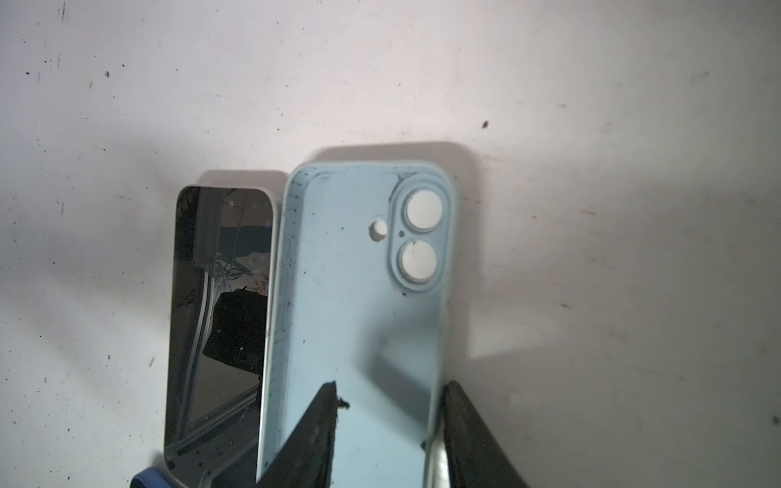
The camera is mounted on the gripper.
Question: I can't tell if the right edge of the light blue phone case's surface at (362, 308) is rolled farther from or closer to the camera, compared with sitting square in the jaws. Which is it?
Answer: Closer

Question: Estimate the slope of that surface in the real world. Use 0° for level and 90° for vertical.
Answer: 1 degree

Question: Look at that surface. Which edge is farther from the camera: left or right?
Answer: Left

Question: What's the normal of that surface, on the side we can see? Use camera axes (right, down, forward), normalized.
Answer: (-0.37, 0.01, -0.93)

